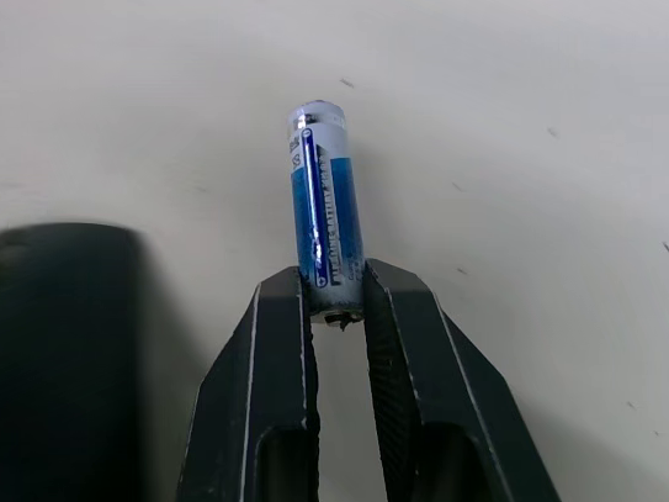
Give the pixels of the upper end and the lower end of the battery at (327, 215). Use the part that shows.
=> (313, 101) and (339, 326)
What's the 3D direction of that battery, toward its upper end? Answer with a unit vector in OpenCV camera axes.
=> (-0.10, -0.89, 0.44)
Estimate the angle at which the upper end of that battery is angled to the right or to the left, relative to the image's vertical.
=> 7° to the left.
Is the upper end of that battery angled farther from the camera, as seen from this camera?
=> Yes.
